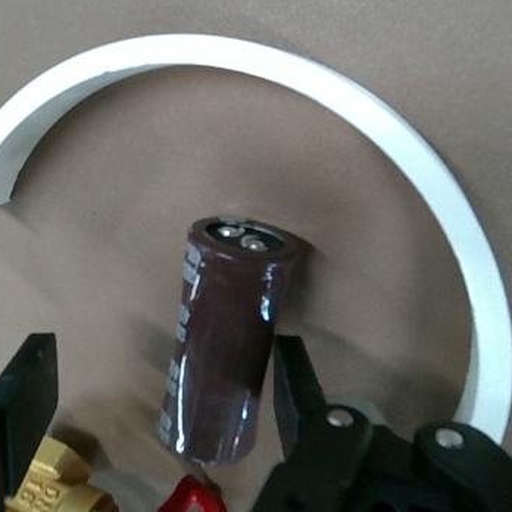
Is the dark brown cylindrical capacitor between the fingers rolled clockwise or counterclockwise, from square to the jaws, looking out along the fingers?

Clockwise

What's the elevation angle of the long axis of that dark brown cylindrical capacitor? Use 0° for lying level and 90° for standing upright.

4 degrees

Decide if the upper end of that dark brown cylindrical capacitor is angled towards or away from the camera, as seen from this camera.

Towards the camera

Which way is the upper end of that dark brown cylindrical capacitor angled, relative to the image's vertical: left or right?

Right

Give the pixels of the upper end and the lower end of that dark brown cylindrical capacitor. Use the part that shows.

column 246, row 219 and column 201, row 463

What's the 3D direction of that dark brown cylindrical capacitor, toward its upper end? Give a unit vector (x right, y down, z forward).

x=0.19, y=-0.93, z=-0.30

